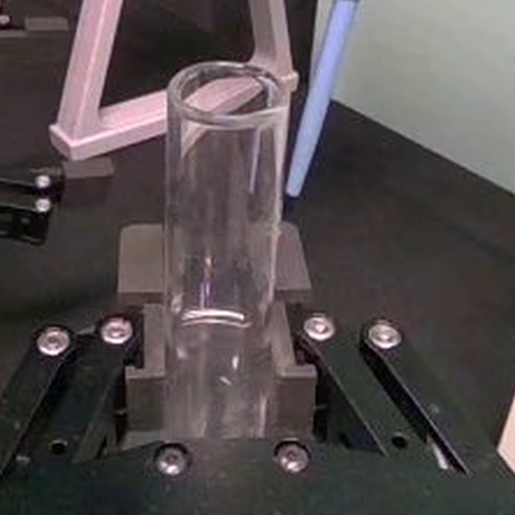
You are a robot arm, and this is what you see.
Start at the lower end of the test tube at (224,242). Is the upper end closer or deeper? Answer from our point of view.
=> closer
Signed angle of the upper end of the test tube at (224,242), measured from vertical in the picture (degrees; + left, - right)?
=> -4
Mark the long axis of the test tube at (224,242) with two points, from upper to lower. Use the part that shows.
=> (237,63) and (210,441)
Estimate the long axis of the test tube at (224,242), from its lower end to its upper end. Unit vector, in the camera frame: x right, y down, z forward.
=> [0.09, -0.85, -0.52]
